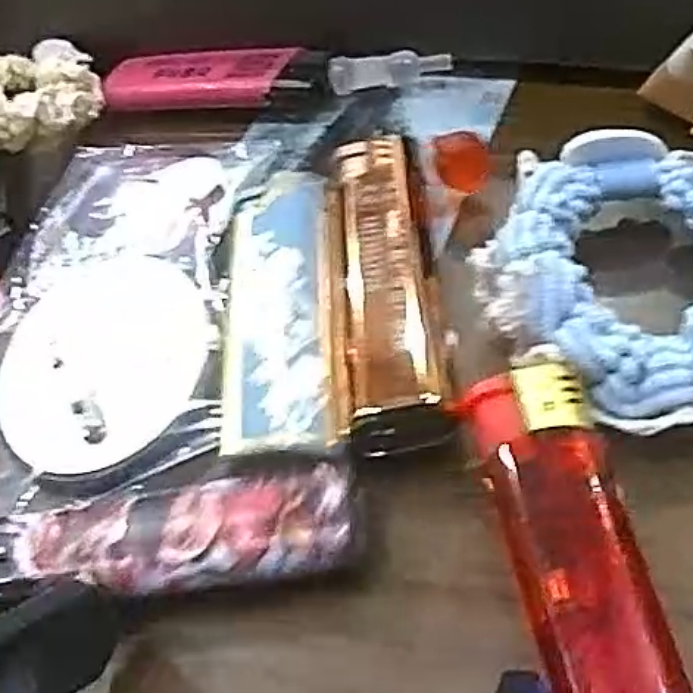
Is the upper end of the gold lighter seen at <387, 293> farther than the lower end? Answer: Yes.
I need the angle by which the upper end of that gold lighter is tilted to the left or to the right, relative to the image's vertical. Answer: To the left by 6°.
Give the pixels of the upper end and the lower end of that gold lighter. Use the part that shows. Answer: <372, 136> and <407, 450>
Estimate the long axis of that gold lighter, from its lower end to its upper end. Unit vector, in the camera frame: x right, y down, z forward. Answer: x=-0.07, y=-0.75, z=0.65
